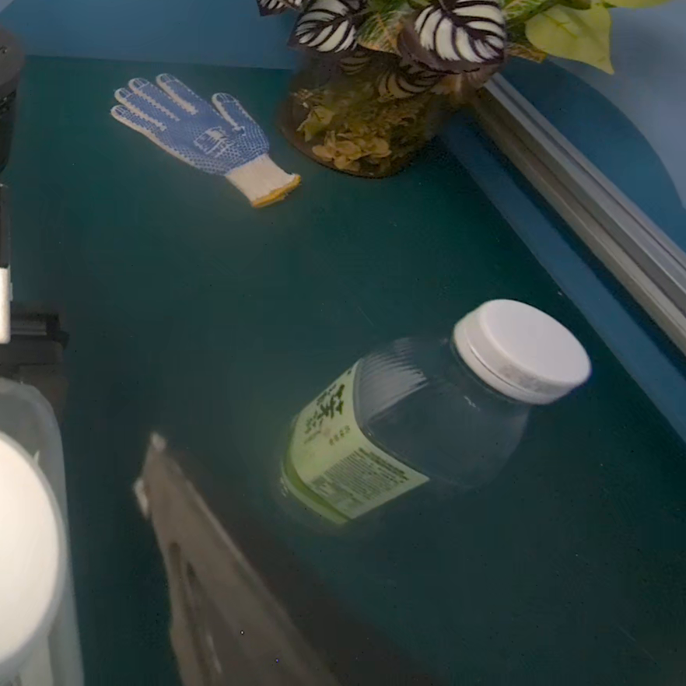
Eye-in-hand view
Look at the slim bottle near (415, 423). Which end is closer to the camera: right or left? right
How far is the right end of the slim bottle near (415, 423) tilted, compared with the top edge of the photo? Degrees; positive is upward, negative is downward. 30
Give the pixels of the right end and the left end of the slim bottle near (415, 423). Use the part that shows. (571, 332) and (285, 498)
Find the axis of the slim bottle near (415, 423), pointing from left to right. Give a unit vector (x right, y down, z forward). (0.59, -0.55, -0.59)
